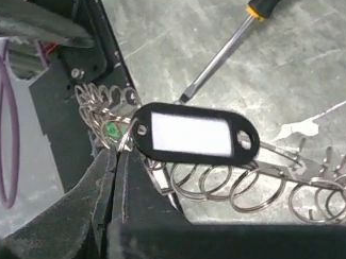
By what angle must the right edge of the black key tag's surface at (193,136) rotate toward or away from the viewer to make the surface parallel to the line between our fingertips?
turn it 17° toward the viewer

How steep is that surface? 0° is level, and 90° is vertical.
54°

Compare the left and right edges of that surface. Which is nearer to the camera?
left

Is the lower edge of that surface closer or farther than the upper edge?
closer

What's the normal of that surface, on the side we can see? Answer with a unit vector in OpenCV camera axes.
(0.36, -0.35, -0.87)

